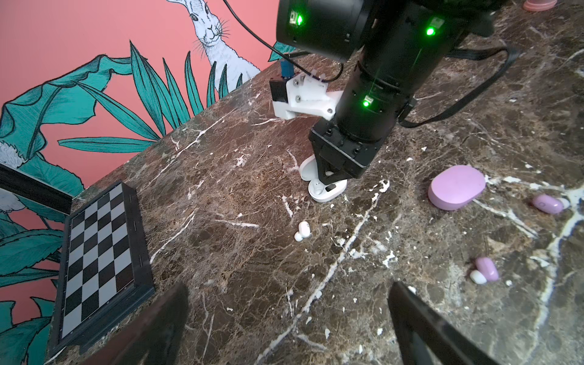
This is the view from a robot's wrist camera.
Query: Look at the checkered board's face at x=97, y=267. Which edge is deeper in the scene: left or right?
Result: left
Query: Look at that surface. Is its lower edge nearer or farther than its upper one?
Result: nearer
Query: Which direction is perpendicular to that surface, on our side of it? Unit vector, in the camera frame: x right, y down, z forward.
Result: [-0.26, -0.53, -0.81]
